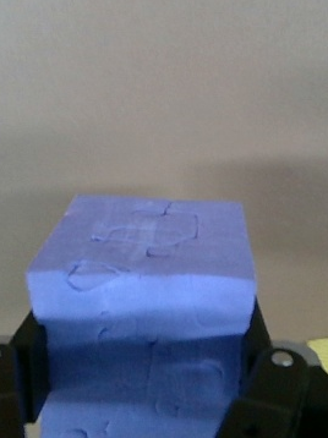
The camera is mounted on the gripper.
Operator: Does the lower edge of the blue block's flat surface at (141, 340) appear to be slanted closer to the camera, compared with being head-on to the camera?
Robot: No
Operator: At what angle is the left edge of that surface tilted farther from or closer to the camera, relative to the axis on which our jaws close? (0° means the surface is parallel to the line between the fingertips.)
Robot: Farther by 3°
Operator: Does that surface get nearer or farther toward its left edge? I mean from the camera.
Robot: Farther
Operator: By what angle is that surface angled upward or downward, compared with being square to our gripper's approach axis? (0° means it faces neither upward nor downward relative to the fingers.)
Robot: Down by 7°
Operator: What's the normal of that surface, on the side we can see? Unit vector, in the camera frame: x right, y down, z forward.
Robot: x=-0.08, y=0.35, z=-0.93
